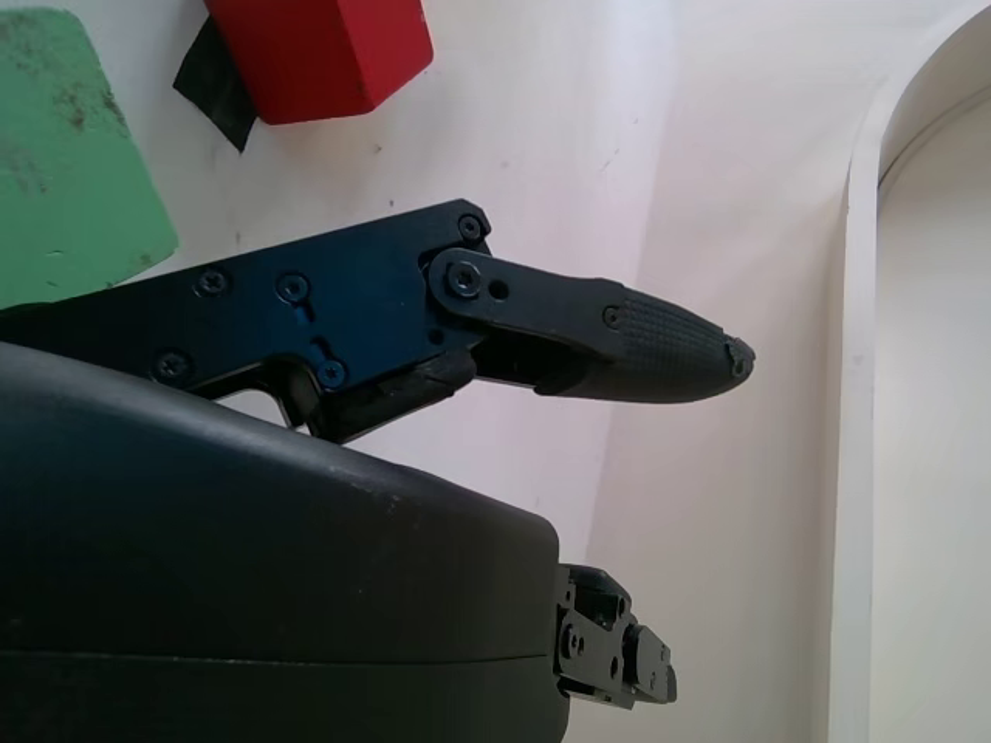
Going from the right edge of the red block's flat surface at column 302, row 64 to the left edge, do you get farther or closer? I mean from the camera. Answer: farther
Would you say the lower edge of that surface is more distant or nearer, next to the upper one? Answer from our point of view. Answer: more distant
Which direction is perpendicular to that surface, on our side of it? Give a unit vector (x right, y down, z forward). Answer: x=-0.37, y=0.70, z=-0.61
